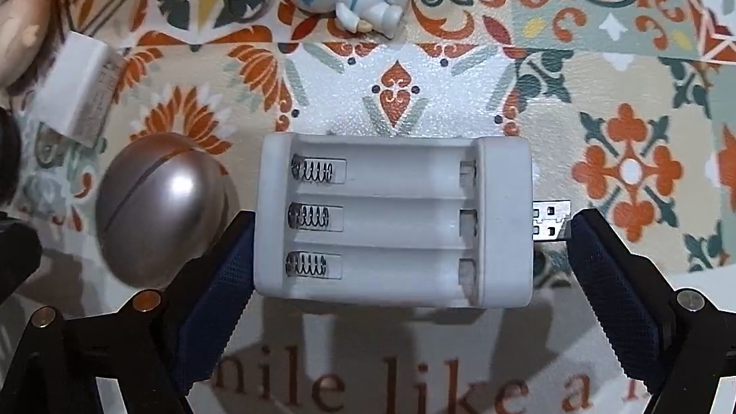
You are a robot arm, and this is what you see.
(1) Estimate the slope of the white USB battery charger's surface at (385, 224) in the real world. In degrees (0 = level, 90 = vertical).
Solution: 2 deg.
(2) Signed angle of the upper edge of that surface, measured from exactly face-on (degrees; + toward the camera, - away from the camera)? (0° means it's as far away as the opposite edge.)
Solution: -4
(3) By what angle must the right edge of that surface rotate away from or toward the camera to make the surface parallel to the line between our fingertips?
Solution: 0 deg.
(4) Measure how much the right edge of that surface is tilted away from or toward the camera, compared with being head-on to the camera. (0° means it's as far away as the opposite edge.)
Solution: Toward the camera by 4 deg.
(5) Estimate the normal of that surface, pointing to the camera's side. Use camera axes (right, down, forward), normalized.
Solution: [-0.11, -0.12, -0.99]
